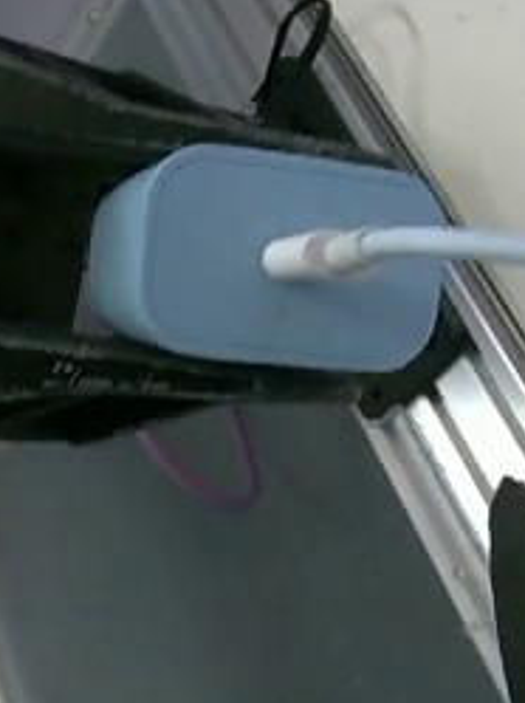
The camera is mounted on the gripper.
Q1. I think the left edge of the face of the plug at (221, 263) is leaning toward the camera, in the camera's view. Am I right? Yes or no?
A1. yes

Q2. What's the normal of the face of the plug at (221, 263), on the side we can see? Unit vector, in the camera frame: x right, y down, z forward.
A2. (0.25, 0.02, -0.97)

